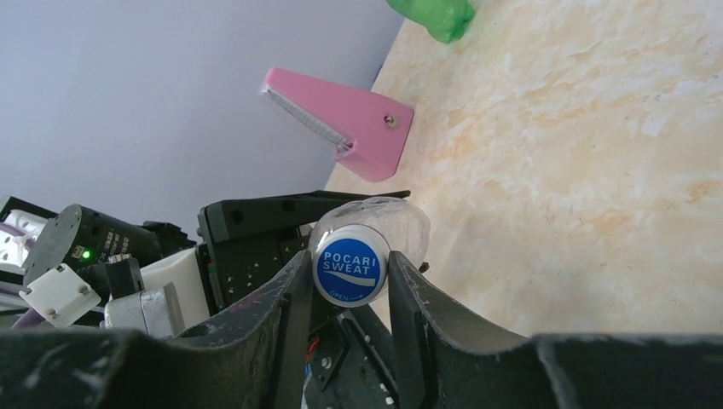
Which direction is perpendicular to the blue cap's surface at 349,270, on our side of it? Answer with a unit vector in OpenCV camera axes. [-0.10, 0.04, -0.99]
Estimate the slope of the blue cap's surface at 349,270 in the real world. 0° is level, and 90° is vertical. 61°
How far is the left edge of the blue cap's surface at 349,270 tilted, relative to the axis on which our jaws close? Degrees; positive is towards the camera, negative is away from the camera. -6
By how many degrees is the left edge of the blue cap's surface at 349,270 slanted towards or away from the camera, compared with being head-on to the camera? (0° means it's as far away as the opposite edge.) 8° away
